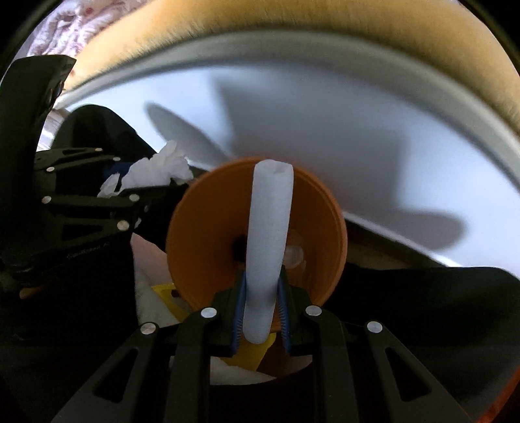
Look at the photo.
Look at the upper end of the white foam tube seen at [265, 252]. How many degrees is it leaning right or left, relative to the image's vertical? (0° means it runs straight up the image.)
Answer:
right by 8°
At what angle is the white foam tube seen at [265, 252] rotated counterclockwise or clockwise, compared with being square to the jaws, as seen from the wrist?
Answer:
clockwise by 6°
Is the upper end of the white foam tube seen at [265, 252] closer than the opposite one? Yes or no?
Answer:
yes
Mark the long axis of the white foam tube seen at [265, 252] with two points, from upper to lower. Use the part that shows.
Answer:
[277, 160] and [252, 343]
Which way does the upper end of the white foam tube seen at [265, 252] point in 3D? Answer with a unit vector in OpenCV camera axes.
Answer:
[0.11, -0.96, -0.28]
